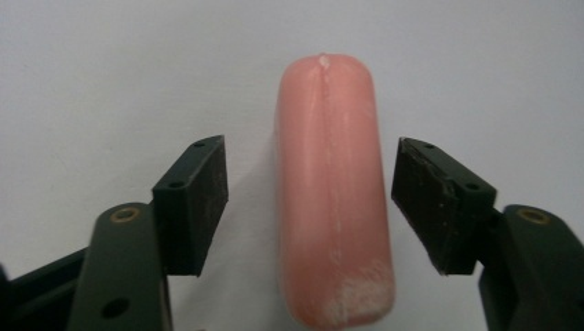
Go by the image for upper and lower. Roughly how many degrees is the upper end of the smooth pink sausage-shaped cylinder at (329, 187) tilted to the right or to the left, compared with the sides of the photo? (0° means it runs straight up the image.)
To the left by 6 degrees.
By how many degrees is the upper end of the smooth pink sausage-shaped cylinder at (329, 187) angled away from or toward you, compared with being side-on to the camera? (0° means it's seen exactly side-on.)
Away from me by 10 degrees.
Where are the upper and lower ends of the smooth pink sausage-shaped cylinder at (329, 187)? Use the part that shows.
(316, 55) and (343, 328)
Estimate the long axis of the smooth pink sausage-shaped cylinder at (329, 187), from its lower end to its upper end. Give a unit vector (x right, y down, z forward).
(-0.07, -0.97, 0.22)
